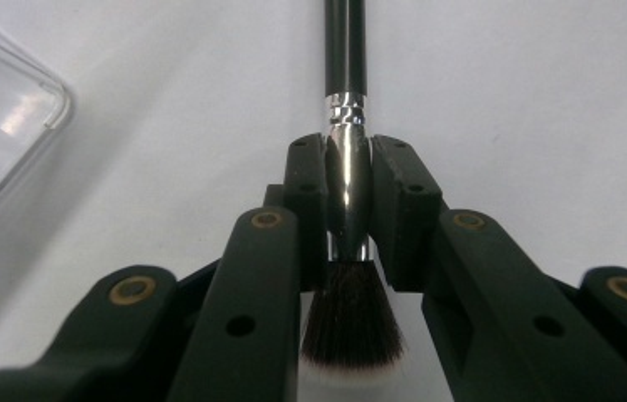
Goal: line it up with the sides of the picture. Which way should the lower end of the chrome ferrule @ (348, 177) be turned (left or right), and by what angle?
Turn it 1 degree left.
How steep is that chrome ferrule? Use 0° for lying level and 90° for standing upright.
1 degree.
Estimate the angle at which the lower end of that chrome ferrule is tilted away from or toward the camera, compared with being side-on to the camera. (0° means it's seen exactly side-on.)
7 degrees toward.
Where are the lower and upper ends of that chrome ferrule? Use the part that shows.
(350, 260) and (347, 92)
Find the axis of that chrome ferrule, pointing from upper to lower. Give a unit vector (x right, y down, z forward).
(0.01, 1.00, -0.05)
